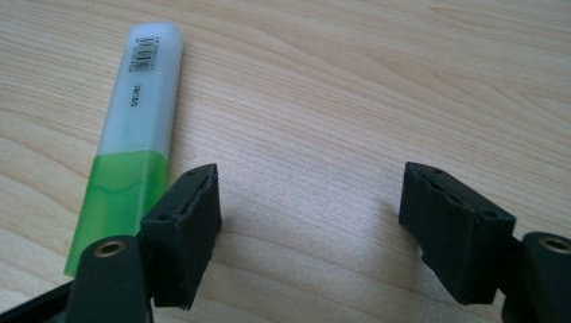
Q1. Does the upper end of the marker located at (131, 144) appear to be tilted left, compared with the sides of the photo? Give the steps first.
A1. Ends: upper (162, 19); lower (100, 275)
Result: No.

